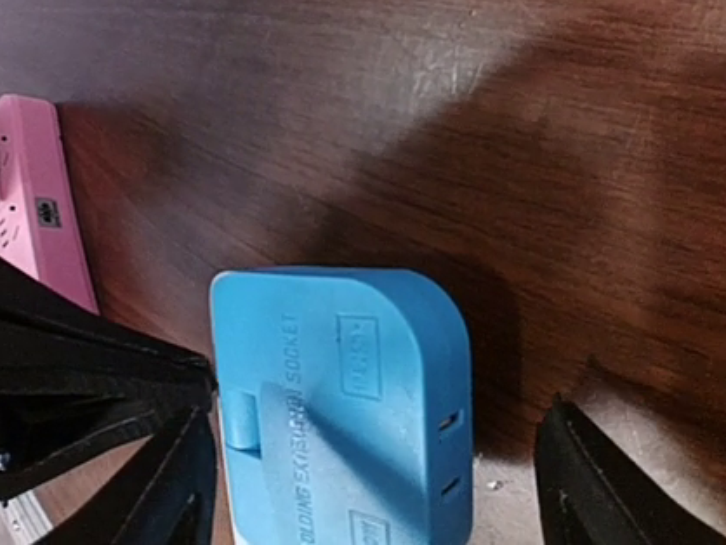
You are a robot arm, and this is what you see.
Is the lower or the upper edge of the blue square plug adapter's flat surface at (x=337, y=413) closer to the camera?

the upper edge

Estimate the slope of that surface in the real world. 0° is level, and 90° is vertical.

3°

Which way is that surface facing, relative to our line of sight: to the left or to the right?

to the left

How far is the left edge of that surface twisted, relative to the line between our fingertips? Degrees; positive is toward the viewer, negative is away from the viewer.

-37

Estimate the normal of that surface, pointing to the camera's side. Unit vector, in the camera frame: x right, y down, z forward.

x=-0.61, y=0.12, z=-0.78

